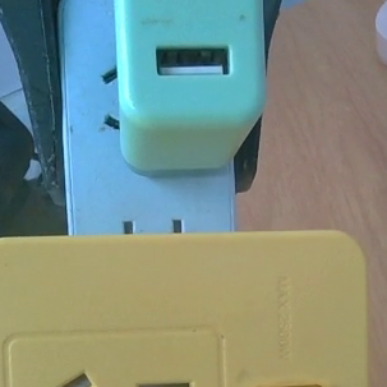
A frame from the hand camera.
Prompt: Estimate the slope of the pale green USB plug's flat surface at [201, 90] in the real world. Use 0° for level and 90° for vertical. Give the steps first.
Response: Normal (right, down, forward): [0.09, -0.06, -0.99]
Up: [-0.33, -0.67, -0.66]
Result: 48 degrees.

